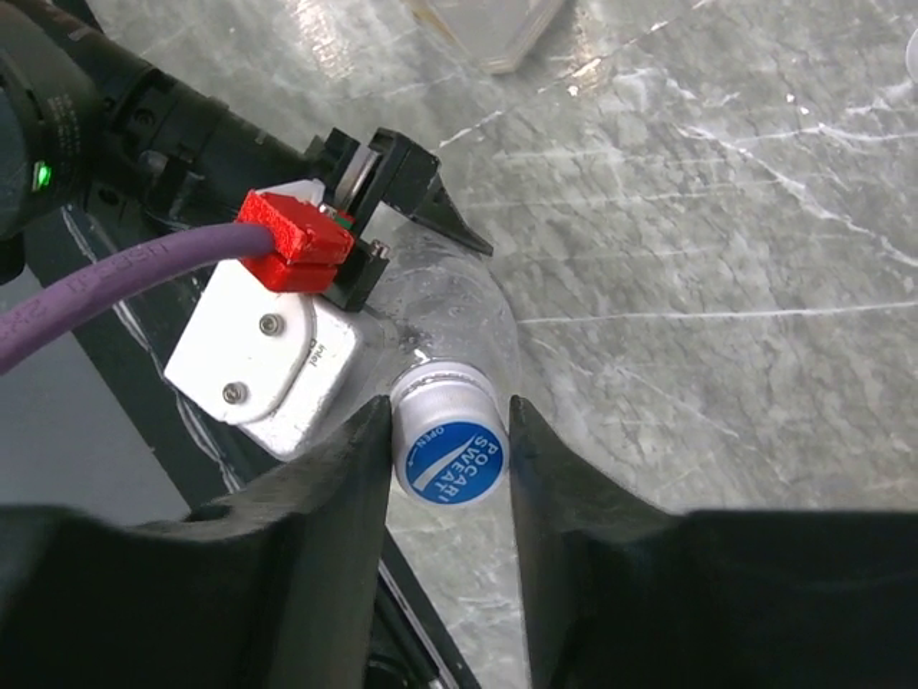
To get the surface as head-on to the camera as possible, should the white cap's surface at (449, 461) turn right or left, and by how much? Turn it 7° left
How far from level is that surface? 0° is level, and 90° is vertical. 18°
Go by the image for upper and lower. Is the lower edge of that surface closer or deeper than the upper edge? Deeper
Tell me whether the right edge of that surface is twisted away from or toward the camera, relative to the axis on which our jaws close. Away from the camera
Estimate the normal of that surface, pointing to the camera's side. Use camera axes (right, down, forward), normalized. [0.11, 0.40, -0.91]
